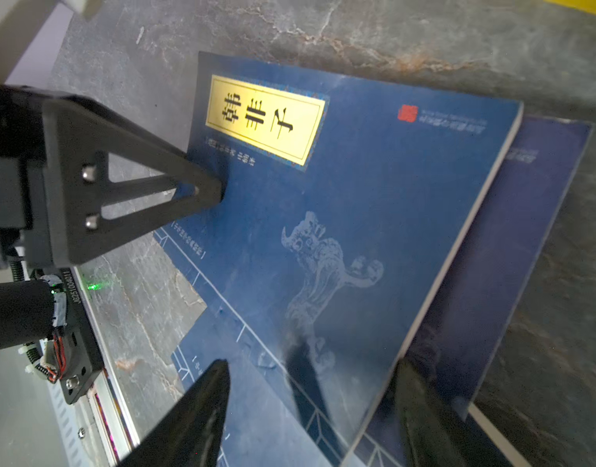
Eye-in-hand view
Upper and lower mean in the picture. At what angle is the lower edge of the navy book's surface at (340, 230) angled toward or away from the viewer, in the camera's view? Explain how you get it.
Normal (right, down, forward): [-0.59, -0.08, -0.80]
Result: Toward the viewer by 6°.
